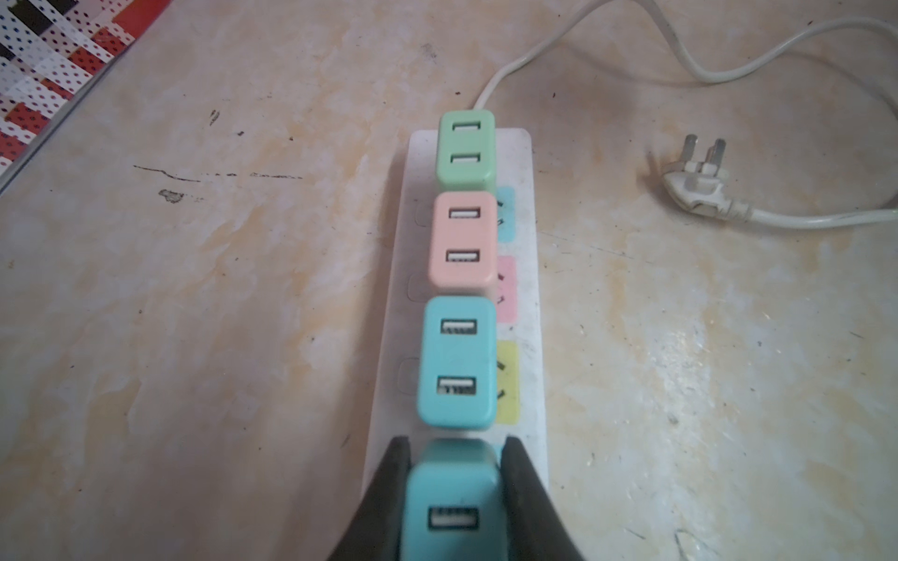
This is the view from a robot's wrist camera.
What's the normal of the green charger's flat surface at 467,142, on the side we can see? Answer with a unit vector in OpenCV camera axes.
x=-0.09, y=-0.41, z=-0.91

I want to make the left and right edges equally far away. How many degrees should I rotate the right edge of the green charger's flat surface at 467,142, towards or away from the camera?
Turn it away from the camera by 3 degrees

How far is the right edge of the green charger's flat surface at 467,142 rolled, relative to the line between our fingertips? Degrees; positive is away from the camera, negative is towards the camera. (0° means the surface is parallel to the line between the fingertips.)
-4

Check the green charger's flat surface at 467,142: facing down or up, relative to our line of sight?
Up

